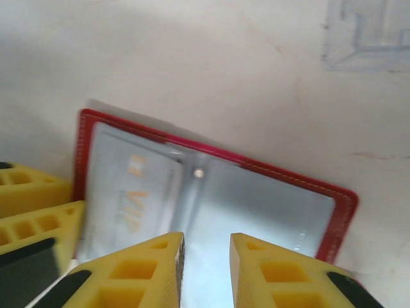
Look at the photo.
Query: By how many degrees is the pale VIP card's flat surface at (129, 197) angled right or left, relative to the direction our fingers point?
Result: 18° left
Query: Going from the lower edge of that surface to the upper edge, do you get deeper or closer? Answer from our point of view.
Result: closer
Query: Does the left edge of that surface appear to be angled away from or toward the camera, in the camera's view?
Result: away
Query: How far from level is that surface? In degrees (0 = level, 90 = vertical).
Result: 2°
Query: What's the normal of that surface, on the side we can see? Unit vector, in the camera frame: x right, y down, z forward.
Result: x=-0.30, y=0.10, z=-0.95
